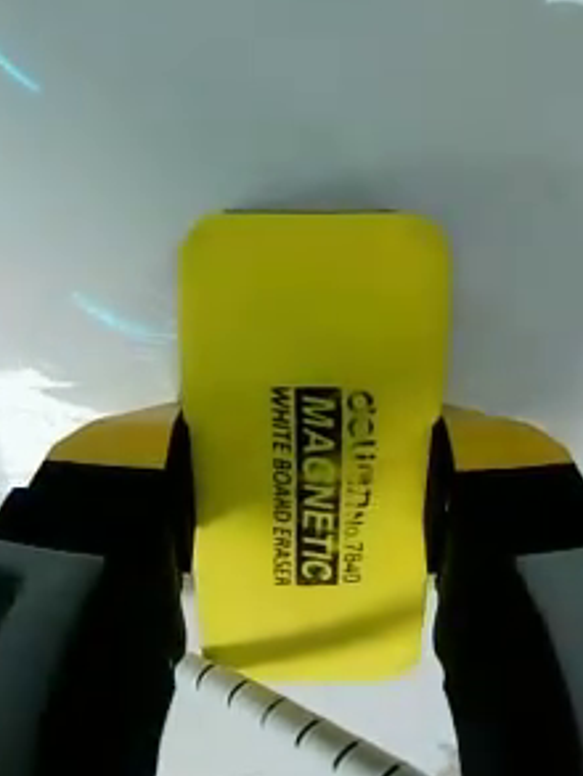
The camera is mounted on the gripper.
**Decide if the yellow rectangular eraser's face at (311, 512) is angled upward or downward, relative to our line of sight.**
Downward

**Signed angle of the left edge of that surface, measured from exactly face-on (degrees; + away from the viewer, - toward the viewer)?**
2

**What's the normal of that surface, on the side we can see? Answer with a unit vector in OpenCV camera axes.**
(-0.06, 0.33, -0.94)

